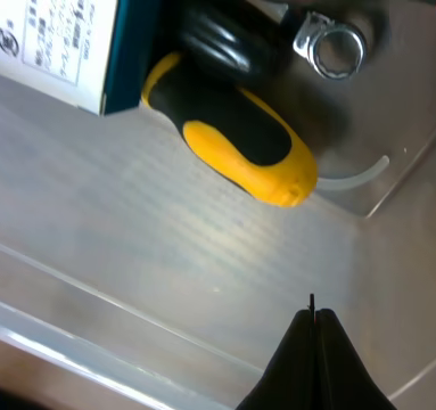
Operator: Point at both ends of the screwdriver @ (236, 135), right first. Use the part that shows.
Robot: (309, 194) and (153, 67)
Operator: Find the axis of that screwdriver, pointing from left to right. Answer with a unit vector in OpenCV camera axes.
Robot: (0.78, 0.63, -0.03)
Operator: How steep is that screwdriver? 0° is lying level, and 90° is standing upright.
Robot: 2°
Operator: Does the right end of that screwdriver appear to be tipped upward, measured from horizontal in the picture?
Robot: no
